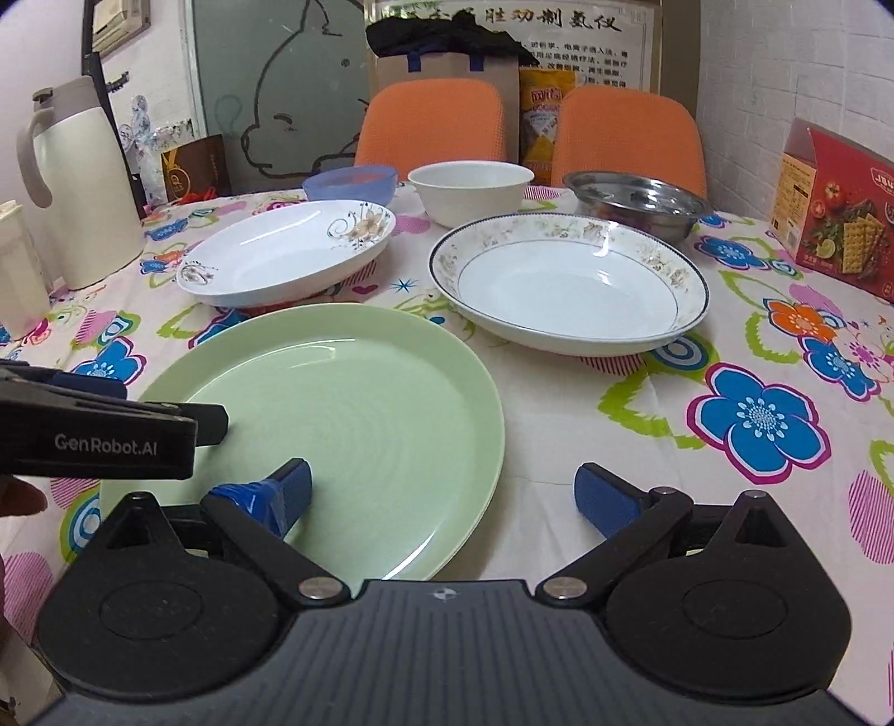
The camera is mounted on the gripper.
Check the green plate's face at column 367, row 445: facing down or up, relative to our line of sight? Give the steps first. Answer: Normal (right, down, forward): [-0.03, -0.77, -0.63]
Result: up
